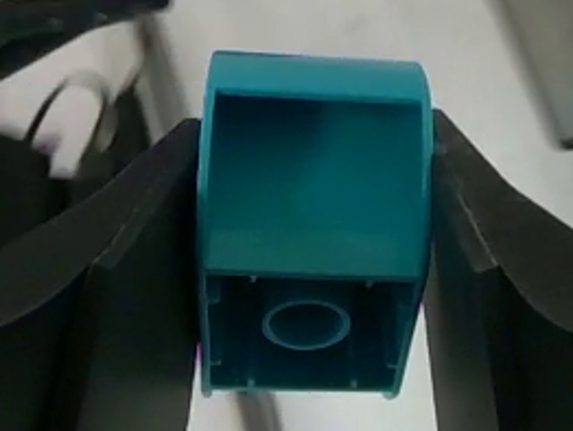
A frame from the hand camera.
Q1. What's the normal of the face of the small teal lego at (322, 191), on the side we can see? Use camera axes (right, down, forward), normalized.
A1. [-0.09, 0.02, -1.00]

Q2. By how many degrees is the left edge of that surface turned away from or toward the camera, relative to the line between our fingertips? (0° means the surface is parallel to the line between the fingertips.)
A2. 1° away

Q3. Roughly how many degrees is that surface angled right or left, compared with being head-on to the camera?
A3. 3° left

